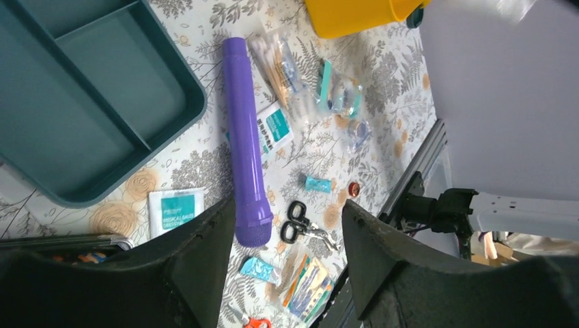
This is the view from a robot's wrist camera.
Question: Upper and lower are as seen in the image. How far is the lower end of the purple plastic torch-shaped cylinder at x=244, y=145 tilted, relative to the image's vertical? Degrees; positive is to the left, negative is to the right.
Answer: -6

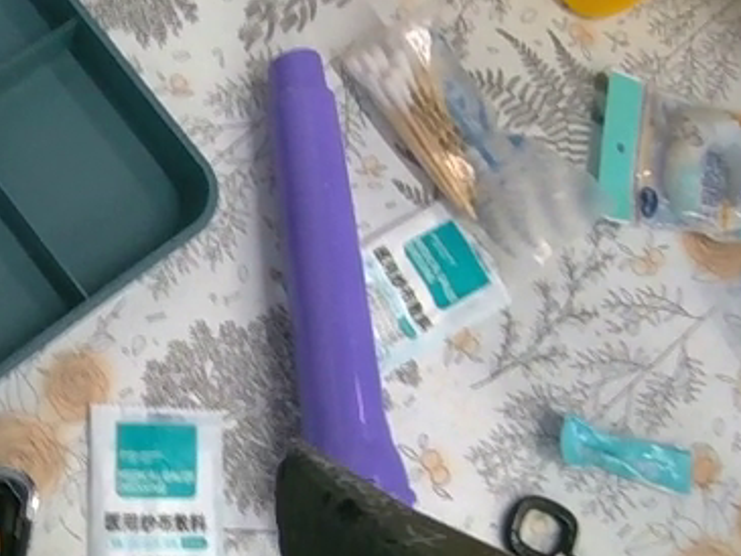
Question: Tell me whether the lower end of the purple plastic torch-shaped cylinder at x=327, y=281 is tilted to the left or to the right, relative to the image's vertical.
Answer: to the right

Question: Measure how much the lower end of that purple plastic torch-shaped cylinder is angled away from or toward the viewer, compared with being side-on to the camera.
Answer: 16° toward the viewer

